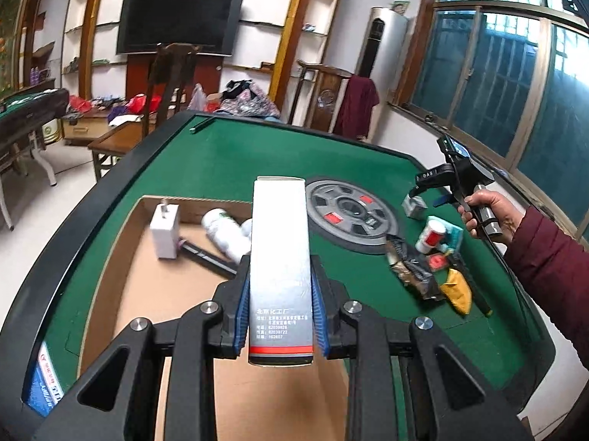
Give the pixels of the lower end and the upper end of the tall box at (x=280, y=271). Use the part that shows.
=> (x=280, y=365) and (x=280, y=176)
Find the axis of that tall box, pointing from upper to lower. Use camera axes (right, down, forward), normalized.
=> x=0.03, y=0.88, z=-0.46
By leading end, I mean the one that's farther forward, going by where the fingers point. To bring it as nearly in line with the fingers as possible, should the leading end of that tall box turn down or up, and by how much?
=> Turn it 42° down.
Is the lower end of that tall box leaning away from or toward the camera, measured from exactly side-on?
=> Toward.
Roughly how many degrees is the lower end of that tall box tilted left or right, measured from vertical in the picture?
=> 0°.
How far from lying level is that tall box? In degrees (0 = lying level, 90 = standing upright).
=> 23°.
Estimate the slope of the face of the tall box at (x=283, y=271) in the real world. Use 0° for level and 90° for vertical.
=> 25°.
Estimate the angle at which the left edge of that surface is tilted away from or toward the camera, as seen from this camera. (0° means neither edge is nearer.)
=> 3° toward.
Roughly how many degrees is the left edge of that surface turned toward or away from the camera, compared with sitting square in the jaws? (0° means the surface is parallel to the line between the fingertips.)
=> 2° toward.
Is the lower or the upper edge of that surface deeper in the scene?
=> Upper.
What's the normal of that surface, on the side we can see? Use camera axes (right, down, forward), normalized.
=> x=0.10, y=-0.47, z=-0.88
